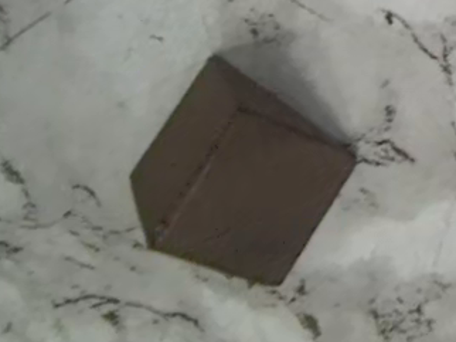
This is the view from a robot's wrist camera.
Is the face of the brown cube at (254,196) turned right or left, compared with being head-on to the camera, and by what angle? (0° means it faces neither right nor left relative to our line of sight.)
right by 15 degrees
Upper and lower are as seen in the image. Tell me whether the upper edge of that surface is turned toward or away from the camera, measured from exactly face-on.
toward
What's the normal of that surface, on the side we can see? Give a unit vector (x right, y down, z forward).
x=0.21, y=0.45, z=-0.87
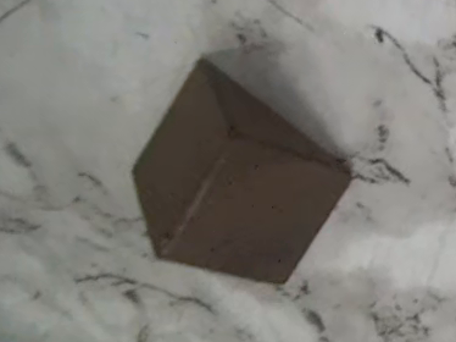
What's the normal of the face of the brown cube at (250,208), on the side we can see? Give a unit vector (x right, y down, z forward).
x=0.24, y=0.58, z=-0.78
